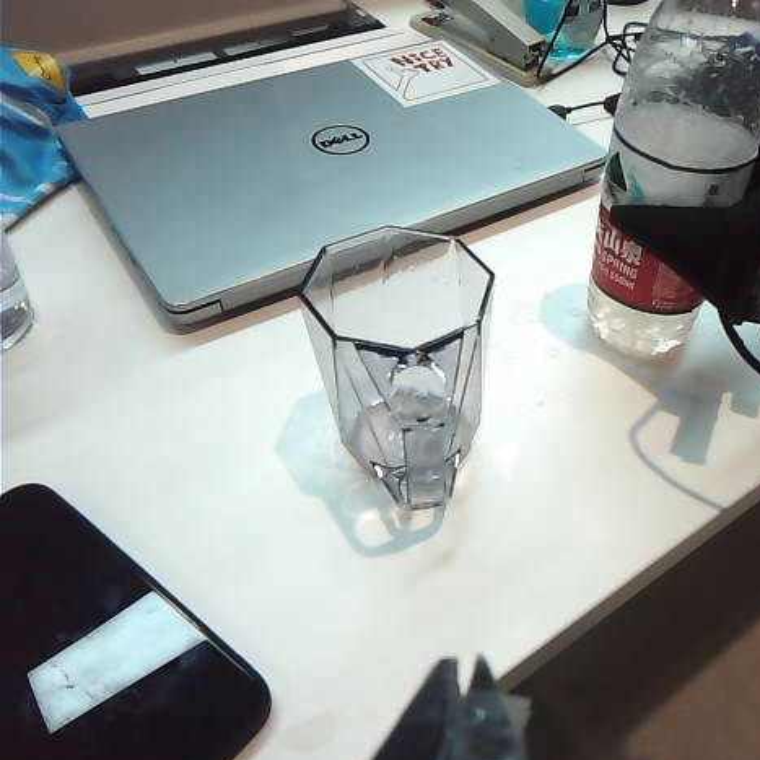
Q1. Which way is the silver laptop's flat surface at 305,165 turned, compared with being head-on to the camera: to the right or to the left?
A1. Left

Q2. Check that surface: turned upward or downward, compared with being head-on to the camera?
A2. Up

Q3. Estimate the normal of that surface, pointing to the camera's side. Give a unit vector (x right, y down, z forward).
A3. [-0.07, -0.67, -0.73]

